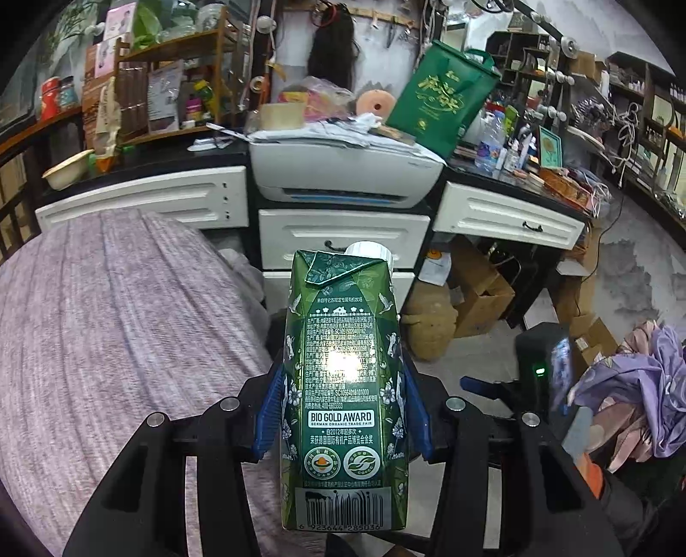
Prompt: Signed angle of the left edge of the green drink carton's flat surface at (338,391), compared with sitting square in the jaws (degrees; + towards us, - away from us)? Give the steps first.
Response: Normal (right, down, forward): (-0.03, -0.52, -0.85)
Line between the fingertips: (1.00, 0.01, 0.01)
Result: -2

